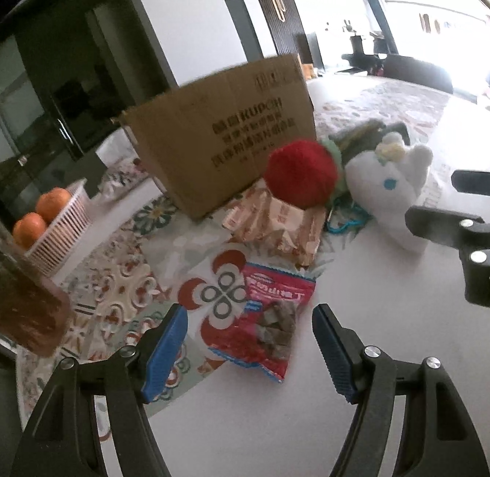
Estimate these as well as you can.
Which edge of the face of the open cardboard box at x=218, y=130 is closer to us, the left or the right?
The left edge.
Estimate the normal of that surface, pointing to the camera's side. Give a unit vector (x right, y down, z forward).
x=0.57, y=0.46, z=-0.69
